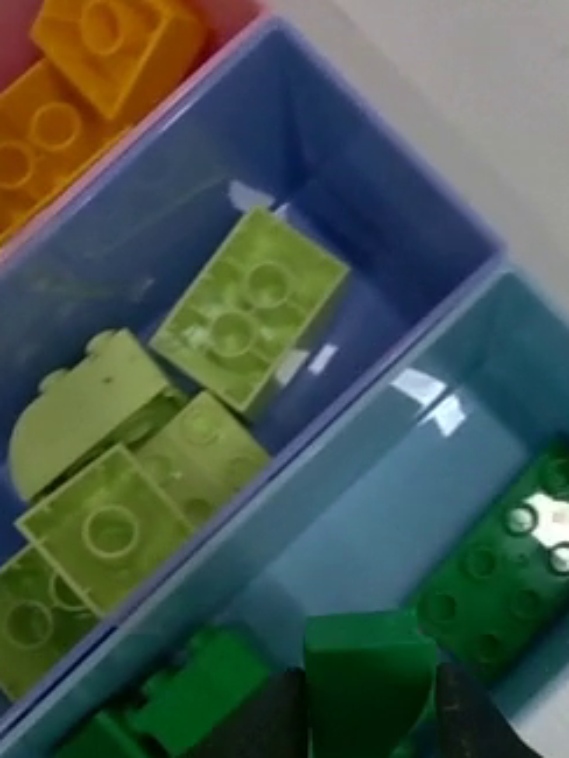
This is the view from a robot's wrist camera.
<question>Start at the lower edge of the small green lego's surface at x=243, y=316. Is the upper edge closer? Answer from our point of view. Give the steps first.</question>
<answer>Normal (right, down, forward): (-0.05, -0.22, -0.97)
Result: no</answer>
